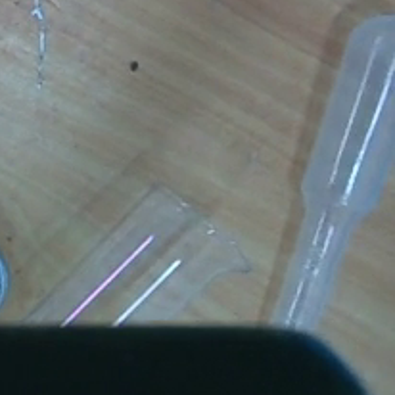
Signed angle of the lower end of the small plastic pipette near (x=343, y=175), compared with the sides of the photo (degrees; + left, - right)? 15
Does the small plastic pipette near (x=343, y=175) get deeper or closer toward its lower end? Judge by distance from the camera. Deeper
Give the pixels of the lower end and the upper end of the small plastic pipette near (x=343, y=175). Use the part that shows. (x=300, y=331) and (x=387, y=15)
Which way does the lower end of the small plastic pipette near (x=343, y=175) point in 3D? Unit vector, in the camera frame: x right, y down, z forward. [-0.20, 0.91, 0.35]
